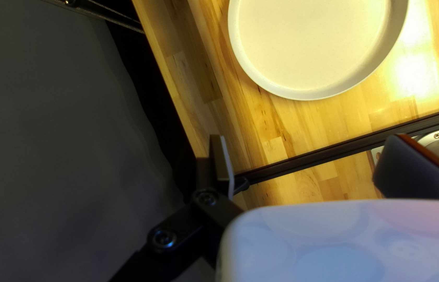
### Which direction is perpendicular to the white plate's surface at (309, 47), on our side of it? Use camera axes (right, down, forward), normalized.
x=-0.03, y=0.25, z=-0.97

